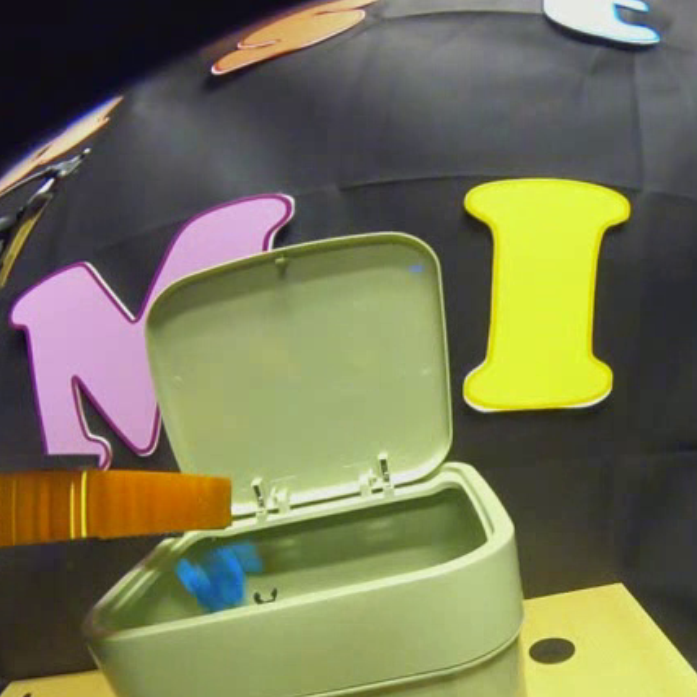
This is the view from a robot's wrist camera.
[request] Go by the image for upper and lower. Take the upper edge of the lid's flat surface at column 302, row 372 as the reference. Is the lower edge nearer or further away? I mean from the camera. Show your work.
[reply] Normal (right, down, forward): (-0.05, 0.10, -0.99)
Result: further away
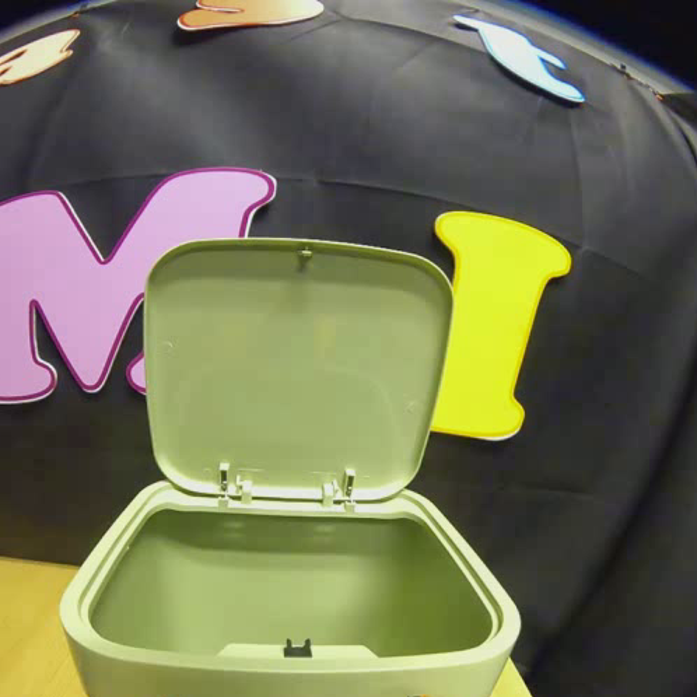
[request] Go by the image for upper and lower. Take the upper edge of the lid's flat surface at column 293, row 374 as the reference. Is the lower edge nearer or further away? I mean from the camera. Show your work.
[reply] Normal (right, down, forward): (0.13, 0.19, -0.97)
Result: further away
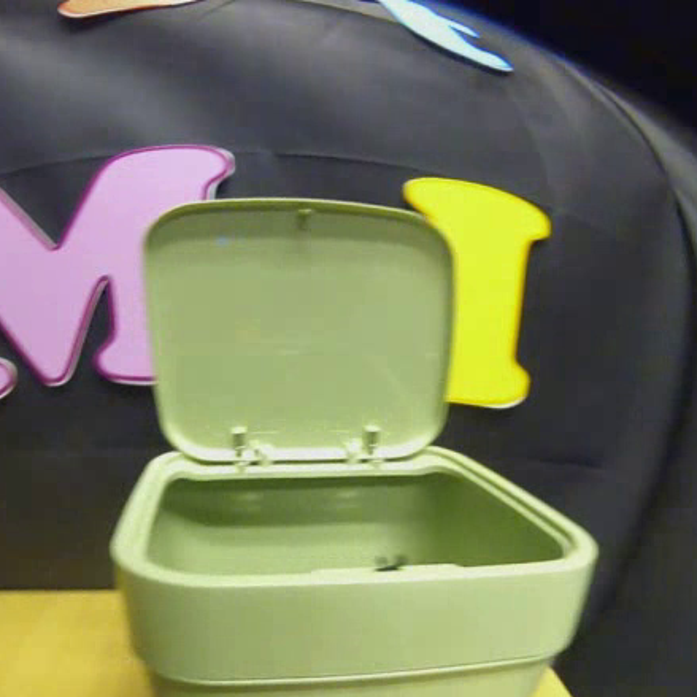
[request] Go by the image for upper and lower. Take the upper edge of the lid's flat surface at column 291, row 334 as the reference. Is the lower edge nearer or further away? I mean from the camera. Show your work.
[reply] Normal (right, down, forward): (0.25, 0.19, -0.95)
Result: further away
